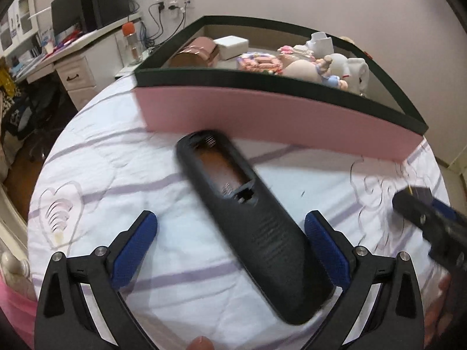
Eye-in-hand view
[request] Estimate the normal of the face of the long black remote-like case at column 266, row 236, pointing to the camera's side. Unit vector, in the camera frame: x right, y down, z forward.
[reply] [0.07, -0.51, -0.85]
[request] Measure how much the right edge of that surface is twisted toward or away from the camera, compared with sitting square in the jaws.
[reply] away from the camera by 2°
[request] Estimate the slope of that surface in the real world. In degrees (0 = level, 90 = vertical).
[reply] 1°
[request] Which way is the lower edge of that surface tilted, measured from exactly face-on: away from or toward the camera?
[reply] toward the camera
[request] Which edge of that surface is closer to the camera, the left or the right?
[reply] the left edge
